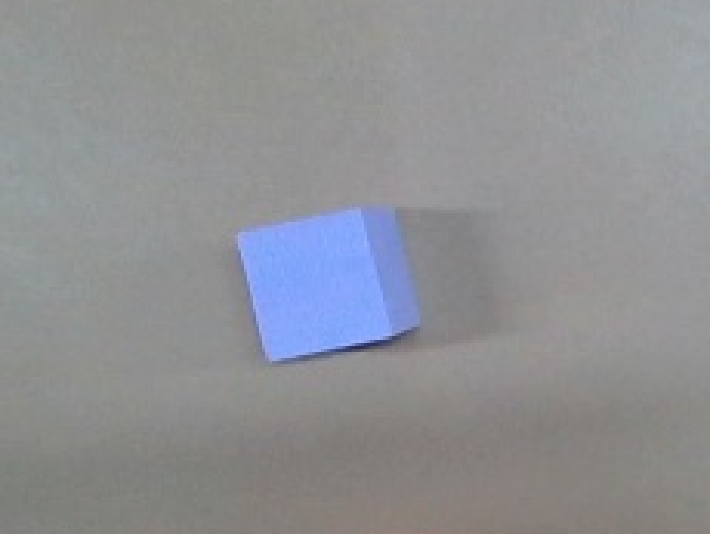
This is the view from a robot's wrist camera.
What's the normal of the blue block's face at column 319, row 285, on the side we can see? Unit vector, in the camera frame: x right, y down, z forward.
x=-0.29, y=0.07, z=-0.96
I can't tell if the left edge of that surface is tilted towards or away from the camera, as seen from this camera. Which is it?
away
